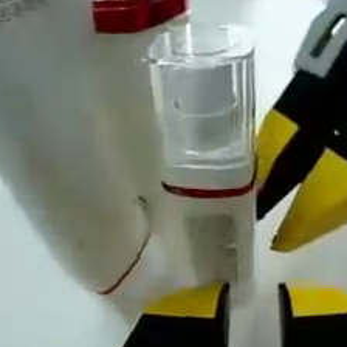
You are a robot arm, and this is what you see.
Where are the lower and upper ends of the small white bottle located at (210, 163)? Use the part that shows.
(232, 301) and (192, 24)
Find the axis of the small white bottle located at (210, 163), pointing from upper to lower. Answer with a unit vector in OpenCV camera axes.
x=0.18, y=0.79, z=0.59
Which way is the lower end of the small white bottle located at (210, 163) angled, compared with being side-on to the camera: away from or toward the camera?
Away.
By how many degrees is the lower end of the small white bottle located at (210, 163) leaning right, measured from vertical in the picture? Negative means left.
8
